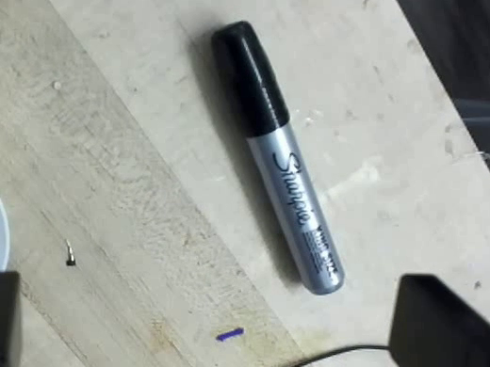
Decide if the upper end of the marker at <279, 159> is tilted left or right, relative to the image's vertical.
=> left
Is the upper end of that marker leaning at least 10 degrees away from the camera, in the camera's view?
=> no
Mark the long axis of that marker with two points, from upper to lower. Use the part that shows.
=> <233, 24> and <326, 294>
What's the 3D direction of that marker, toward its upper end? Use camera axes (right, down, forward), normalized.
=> x=-0.32, y=-0.89, z=-0.33
